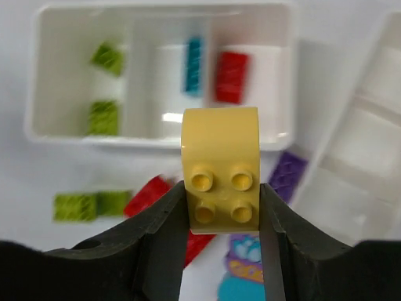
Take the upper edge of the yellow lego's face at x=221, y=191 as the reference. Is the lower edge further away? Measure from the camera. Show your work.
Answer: Normal (right, down, forward): [-0.13, 0.36, -0.93]
Result: yep
